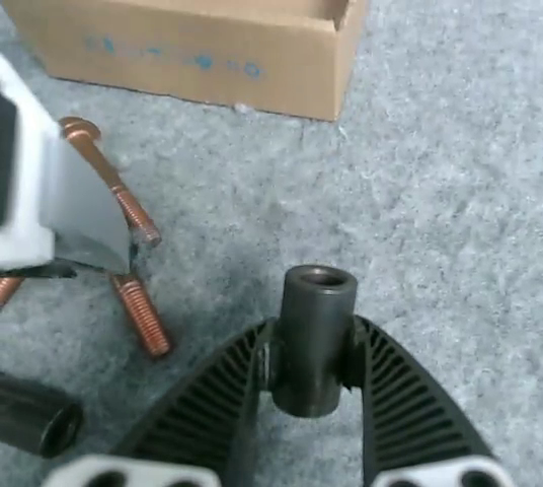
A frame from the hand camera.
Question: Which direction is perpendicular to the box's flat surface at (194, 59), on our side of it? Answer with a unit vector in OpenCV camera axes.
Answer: (-0.27, 0.87, -0.42)

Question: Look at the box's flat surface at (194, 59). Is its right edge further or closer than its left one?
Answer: closer

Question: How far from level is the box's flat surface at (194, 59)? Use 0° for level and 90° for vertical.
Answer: 90°

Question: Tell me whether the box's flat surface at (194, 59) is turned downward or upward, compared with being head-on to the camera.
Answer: down

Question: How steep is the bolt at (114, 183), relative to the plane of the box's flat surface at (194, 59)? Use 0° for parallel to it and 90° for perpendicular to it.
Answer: 39°

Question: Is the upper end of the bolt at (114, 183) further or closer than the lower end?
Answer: further

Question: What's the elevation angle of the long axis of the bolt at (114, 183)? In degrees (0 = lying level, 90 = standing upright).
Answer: 4°

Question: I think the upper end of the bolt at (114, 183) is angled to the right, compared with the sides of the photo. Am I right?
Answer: nope

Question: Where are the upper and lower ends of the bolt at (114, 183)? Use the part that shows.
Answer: (67, 116) and (157, 244)

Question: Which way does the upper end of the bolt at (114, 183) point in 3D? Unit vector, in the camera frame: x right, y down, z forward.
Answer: (-0.57, -0.72, 0.39)

